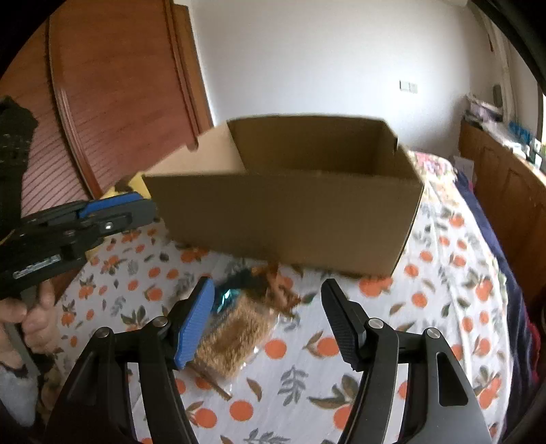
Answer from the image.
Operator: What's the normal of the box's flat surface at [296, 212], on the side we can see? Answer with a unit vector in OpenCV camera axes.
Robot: x=-0.30, y=0.67, z=-0.68
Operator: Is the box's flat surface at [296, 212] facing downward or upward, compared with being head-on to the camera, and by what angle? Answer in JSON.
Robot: {"direction": "down", "degrees": 41}
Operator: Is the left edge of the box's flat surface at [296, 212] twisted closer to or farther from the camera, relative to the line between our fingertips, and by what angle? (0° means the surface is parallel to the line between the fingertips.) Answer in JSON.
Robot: {"direction": "farther", "degrees": 19}
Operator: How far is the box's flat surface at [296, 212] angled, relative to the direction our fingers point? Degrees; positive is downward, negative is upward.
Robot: 31
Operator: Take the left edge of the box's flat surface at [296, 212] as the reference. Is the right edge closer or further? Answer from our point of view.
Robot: closer
